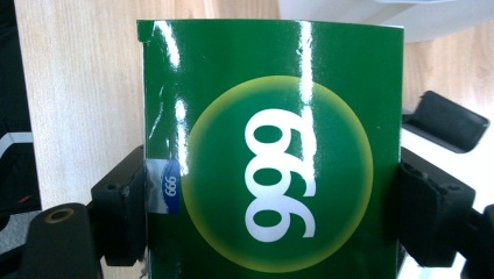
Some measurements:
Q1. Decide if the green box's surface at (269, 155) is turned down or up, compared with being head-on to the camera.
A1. down

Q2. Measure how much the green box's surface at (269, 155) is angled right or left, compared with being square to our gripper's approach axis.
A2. 2° right

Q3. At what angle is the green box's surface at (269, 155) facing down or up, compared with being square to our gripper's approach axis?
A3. 12° up

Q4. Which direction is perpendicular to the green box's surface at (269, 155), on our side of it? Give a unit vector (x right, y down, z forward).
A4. x=0.05, y=0.11, z=-0.99

